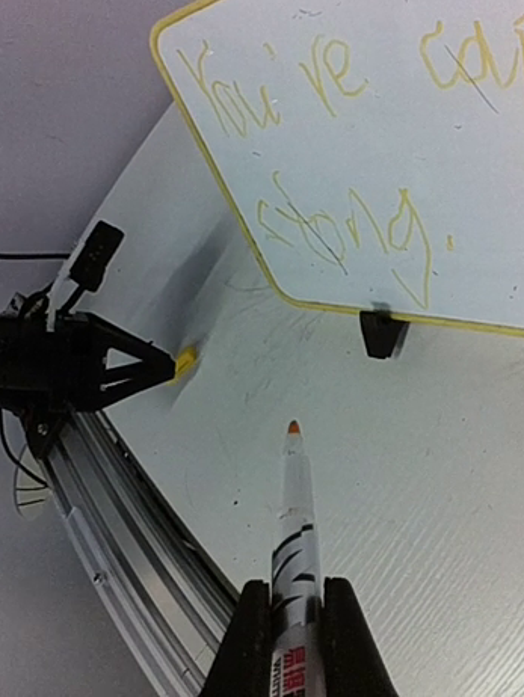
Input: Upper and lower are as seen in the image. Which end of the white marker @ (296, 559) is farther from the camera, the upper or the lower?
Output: Upper.
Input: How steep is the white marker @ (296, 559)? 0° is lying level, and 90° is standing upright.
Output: 28°.
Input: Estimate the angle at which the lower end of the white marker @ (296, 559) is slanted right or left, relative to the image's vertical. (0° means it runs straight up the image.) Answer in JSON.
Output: {"direction": "none", "degrees": 0}
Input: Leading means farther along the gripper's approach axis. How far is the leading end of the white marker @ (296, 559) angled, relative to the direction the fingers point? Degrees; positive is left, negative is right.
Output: 0
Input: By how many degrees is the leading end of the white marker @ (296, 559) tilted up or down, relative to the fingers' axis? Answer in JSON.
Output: {"direction": "up", "degrees": 2}
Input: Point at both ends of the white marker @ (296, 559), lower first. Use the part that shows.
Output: (295, 696) and (297, 421)
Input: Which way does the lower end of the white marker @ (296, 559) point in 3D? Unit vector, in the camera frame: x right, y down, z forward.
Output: x=-0.06, y=0.50, z=-0.87
